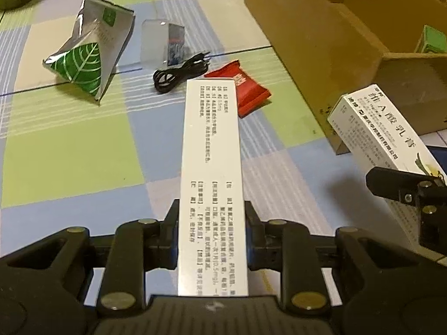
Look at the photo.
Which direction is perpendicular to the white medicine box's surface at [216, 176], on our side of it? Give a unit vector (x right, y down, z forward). x=0.05, y=-0.49, z=-0.87
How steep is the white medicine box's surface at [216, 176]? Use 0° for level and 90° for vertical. 6°.
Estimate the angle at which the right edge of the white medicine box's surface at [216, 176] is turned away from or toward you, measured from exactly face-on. 2° away.
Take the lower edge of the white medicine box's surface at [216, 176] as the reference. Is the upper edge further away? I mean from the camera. Yes.
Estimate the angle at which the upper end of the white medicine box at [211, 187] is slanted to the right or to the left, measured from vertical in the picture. 0°.
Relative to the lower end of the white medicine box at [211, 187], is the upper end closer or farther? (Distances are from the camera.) Farther.
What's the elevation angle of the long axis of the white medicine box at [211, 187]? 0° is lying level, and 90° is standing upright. 5°.
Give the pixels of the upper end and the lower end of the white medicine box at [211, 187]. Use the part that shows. [212, 77] and [210, 296]
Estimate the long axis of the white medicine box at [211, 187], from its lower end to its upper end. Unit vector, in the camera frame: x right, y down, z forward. x=-0.01, y=-0.87, z=0.49
